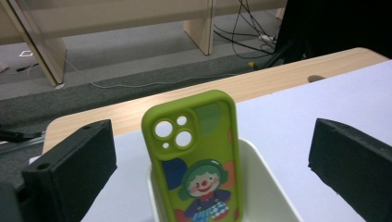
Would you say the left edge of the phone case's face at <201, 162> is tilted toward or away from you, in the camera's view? toward me
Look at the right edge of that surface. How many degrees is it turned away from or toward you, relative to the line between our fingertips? away from me by 21 deg
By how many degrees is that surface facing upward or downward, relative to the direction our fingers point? downward by 3 deg
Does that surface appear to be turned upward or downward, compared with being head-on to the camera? downward
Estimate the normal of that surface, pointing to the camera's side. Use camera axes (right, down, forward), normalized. [0.36, 0.32, -0.87]
